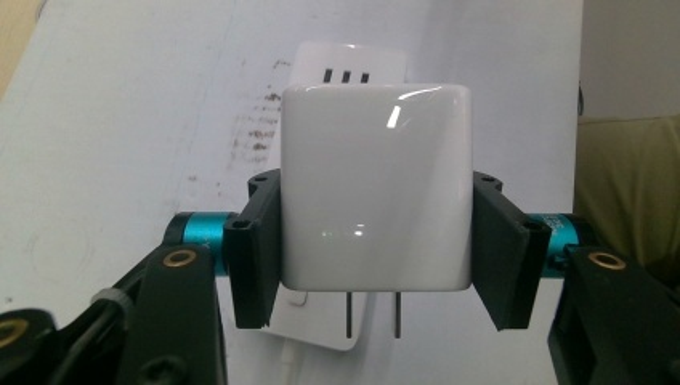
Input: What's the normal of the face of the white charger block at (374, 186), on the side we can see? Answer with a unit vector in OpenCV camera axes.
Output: [0.00, 0.04, -1.00]
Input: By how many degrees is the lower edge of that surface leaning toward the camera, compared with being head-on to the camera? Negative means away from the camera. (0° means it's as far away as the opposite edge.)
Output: -2
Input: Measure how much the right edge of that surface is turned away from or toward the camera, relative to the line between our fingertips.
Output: 0°
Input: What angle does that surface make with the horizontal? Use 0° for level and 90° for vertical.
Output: 19°
